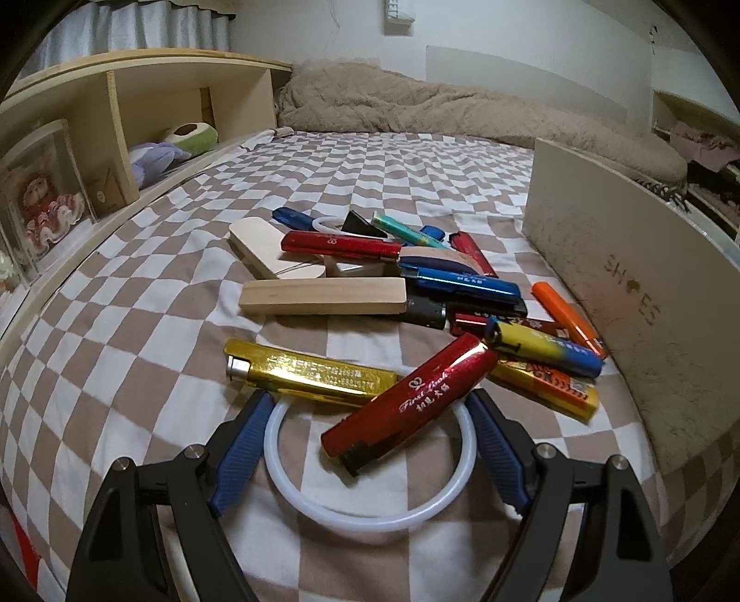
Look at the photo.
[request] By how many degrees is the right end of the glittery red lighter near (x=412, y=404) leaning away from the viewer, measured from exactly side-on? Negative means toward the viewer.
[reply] 10
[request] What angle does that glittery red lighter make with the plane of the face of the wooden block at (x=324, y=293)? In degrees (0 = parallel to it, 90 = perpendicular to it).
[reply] 5 degrees
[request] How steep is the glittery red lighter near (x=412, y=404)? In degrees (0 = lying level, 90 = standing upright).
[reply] 16 degrees
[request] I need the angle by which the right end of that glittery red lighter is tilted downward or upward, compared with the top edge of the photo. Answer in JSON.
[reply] {"direction": "up", "degrees": 36}
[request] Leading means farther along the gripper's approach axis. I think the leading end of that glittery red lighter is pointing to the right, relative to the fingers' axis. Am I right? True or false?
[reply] true
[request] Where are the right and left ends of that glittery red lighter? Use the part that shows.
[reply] (x=490, y=342) and (x=329, y=459)
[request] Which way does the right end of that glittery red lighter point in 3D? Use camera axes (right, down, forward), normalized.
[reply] x=0.82, y=-0.52, z=0.24
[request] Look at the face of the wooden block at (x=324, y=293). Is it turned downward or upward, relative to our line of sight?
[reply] up
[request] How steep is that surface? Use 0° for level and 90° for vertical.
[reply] 15 degrees
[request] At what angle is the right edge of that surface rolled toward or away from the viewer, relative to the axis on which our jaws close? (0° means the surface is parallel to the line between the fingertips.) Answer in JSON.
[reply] {"direction": "toward", "degrees": 2}
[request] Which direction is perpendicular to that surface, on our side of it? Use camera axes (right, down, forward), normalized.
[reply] x=-0.01, y=-0.58, z=-0.81
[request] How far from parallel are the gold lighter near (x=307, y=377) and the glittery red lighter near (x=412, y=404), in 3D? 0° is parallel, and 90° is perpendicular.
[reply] 45 degrees
